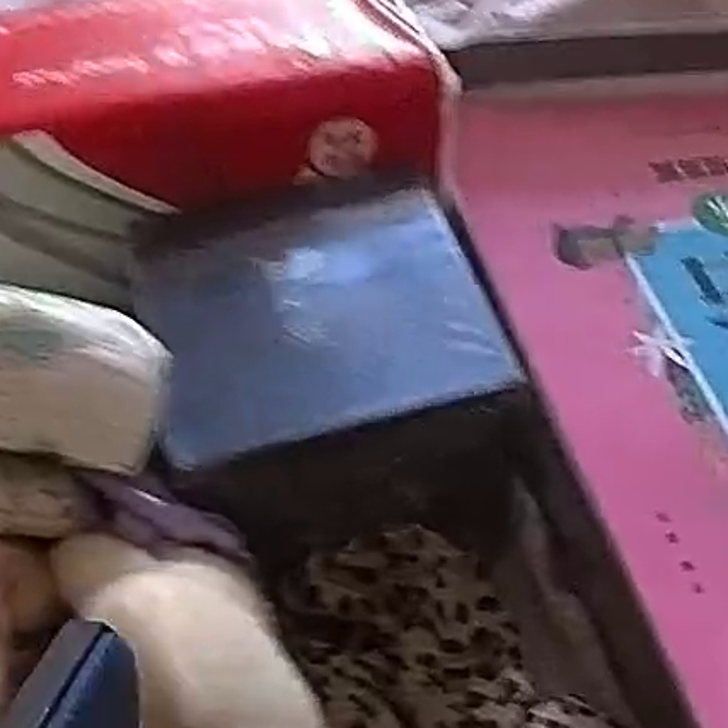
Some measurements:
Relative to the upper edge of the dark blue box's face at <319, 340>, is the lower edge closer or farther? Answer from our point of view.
closer
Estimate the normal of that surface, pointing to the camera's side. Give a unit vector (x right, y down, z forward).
x=-0.04, y=-0.64, z=-0.77
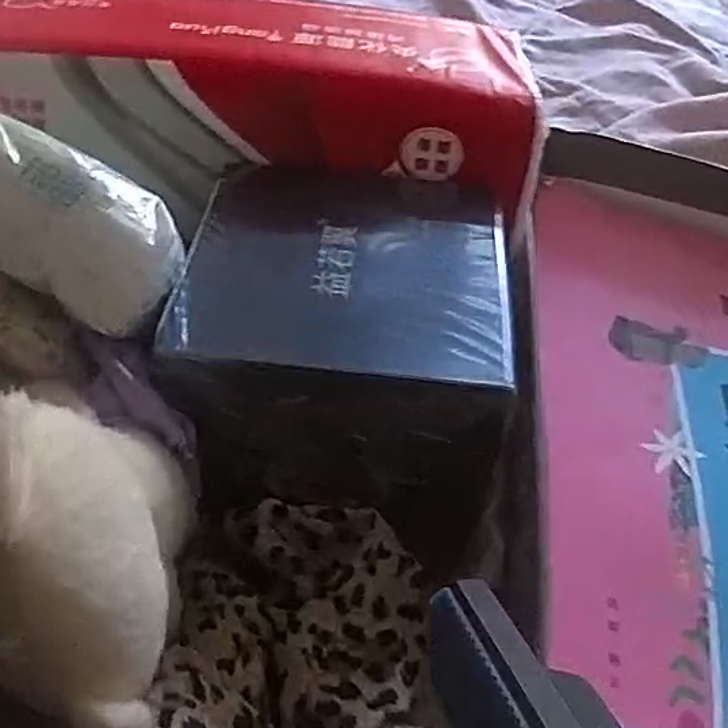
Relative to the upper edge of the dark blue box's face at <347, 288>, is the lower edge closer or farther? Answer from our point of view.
closer
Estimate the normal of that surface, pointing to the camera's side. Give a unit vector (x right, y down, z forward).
x=0.07, y=-0.71, z=-0.70
